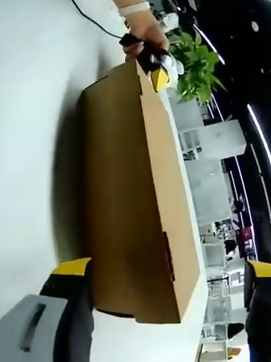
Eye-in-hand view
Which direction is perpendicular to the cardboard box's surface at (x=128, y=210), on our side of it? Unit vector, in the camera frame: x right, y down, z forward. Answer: [-0.48, -0.21, -0.85]
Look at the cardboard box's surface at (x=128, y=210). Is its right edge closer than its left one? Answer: Yes
